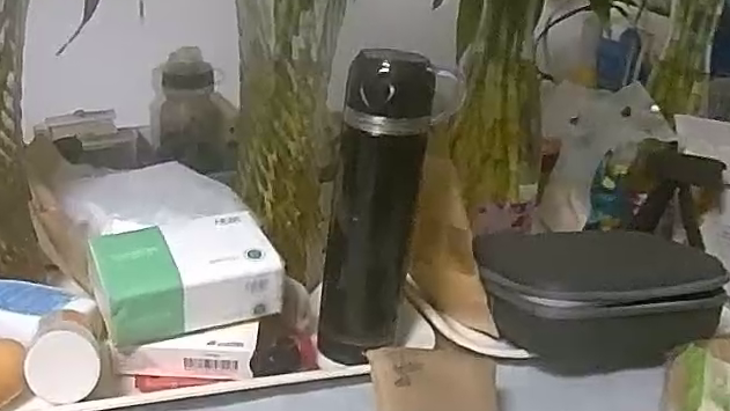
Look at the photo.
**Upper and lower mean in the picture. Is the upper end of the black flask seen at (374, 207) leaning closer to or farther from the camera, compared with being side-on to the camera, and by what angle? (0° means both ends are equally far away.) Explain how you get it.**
Ends: upper (396, 51); lower (354, 364)
Axis, lower to upper (right, down, forward): [0.11, -0.93, -0.35]
Result: 21 deg closer

